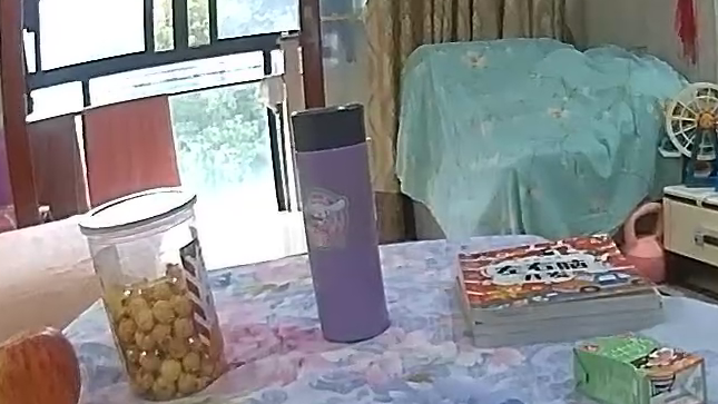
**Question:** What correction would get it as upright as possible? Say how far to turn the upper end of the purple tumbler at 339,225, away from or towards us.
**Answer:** turn it 3 degrees towards us

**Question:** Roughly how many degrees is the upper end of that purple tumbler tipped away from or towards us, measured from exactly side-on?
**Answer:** 10 degrees towards

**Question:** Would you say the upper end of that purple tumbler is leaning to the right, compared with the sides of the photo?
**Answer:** no

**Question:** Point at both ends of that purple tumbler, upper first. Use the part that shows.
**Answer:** 324,107 and 359,341

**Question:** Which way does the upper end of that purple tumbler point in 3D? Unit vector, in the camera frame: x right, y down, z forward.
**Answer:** x=-0.15, y=-0.98, z=-0.14

